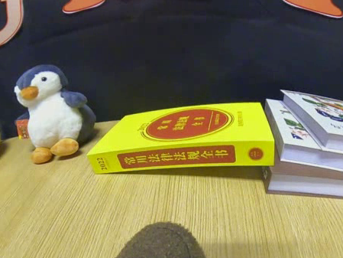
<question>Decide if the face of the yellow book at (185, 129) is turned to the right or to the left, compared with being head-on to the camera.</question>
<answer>Left.</answer>
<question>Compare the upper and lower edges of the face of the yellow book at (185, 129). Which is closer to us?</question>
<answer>Lower.</answer>
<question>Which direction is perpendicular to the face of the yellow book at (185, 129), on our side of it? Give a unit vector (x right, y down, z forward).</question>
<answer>(-0.22, -0.90, -0.39)</answer>
